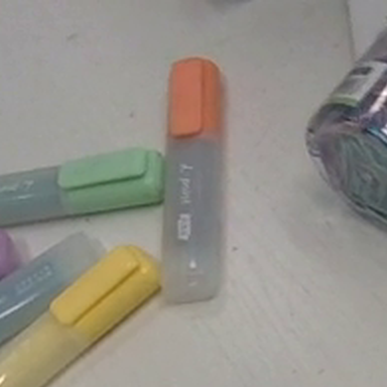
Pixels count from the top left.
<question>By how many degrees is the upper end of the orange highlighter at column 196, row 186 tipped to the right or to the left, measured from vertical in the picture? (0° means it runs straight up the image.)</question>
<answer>1° to the right</answer>
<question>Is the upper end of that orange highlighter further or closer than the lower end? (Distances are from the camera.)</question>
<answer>further</answer>
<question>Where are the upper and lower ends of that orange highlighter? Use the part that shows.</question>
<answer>column 199, row 58 and column 193, row 303</answer>
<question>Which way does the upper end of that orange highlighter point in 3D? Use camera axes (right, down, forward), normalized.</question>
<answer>[0.04, -0.81, 0.58]</answer>
